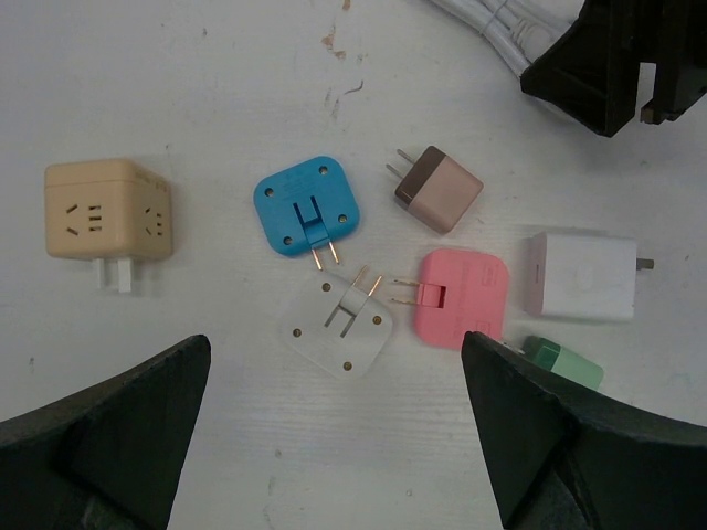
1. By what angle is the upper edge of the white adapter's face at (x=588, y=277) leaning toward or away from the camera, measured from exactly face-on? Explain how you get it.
Normal (right, down, forward): [-0.07, -0.07, -0.99]
Result: away by 3°
